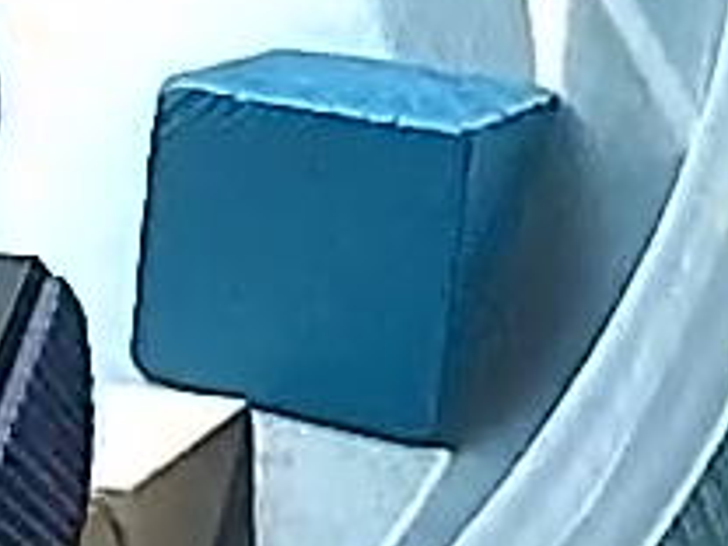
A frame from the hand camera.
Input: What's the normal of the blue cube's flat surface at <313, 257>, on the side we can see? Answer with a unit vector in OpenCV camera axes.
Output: (-0.34, 0.15, -0.93)
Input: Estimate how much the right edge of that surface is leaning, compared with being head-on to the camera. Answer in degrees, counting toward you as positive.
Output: 21
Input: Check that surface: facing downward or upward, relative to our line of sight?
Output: down
